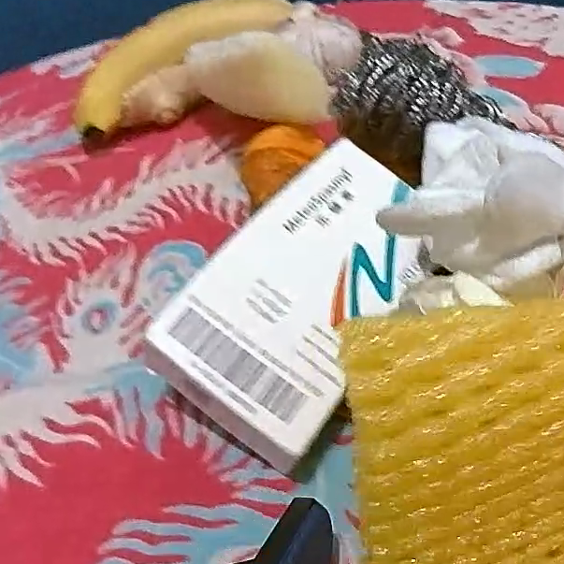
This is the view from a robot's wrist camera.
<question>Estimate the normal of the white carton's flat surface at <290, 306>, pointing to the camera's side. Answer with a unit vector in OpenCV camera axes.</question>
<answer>x=0.19, y=-0.47, z=-0.86</answer>
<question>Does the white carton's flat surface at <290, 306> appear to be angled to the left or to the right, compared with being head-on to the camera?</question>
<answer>to the right</answer>
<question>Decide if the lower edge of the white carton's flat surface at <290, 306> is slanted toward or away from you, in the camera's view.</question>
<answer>toward me</answer>
